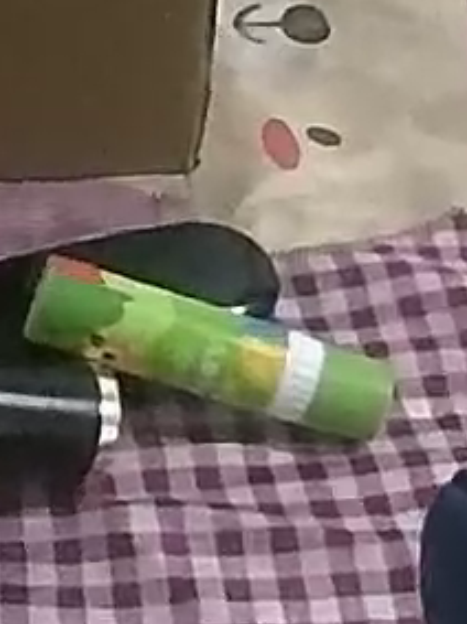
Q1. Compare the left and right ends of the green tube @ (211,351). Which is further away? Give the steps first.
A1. Ends: left (35,290); right (388,411)
Axis, right to left (right, down, forward): (-0.93, -0.32, -0.19)
Result: right

